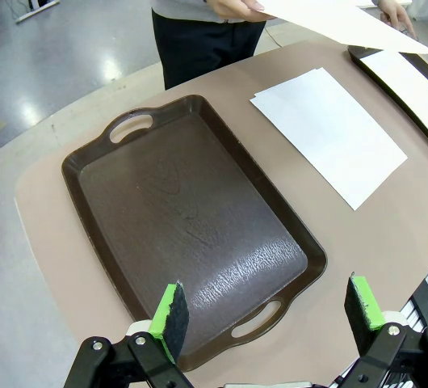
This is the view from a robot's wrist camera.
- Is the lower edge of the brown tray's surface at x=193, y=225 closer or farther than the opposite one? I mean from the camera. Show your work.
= Normal (right, down, forward): [0.05, -0.40, -0.92]
Result: closer
